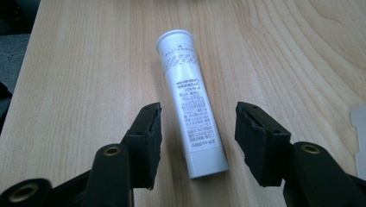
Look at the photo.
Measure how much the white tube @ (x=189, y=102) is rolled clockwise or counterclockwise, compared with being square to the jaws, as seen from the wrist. CCW by 17°
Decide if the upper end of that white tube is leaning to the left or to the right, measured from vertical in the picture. left
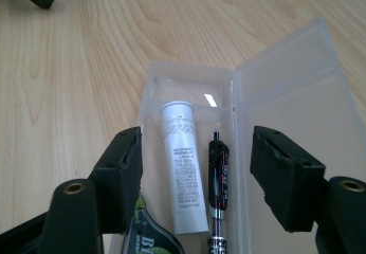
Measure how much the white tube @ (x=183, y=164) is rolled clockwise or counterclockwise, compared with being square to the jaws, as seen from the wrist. CCW by 10°
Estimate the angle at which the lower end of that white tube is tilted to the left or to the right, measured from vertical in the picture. right by 8°
